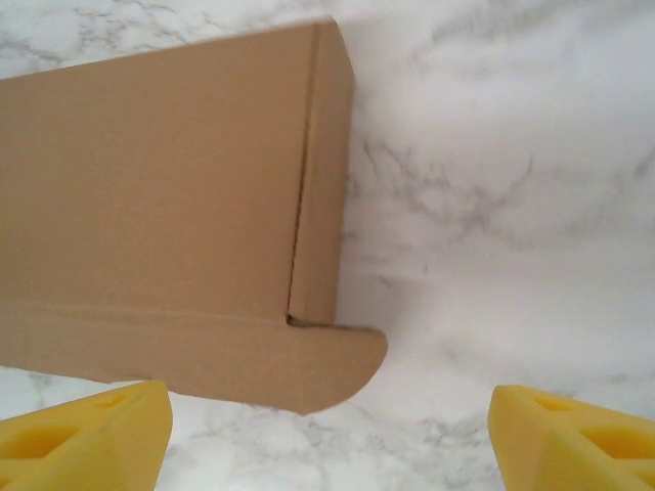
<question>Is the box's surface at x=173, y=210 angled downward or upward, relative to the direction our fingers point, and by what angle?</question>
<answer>Up by 38°.</answer>
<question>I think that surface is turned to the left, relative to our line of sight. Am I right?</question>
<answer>Yep.</answer>
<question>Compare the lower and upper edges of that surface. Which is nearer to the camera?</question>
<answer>Lower.</answer>
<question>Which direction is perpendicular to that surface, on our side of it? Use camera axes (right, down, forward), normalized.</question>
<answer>[-0.33, -0.22, -0.92]</answer>
